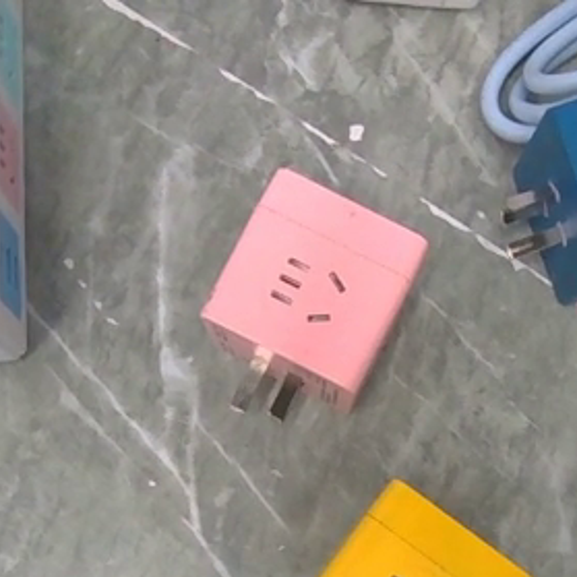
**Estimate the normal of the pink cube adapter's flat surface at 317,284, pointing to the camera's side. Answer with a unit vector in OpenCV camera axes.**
(-0.03, -0.26, -0.96)

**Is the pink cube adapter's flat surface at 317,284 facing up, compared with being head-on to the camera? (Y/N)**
Y

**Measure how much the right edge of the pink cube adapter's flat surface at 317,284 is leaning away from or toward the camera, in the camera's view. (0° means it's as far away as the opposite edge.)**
0°

